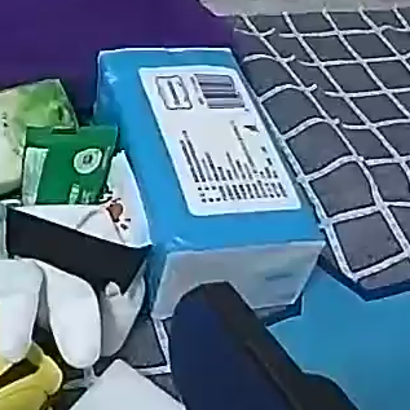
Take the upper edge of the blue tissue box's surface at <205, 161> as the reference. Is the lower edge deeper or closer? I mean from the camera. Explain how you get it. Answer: Normal (right, down, forward): (0.23, -0.66, -0.71)
Result: Closer
